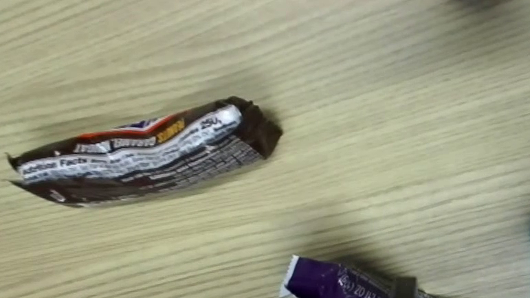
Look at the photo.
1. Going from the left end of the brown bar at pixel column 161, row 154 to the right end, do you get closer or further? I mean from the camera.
closer
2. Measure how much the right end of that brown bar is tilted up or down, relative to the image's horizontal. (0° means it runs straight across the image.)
up by 15 degrees
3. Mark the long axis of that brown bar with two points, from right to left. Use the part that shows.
column 279, row 123 and column 16, row 193
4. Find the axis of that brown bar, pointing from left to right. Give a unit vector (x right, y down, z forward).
x=0.88, y=-0.27, z=-0.39
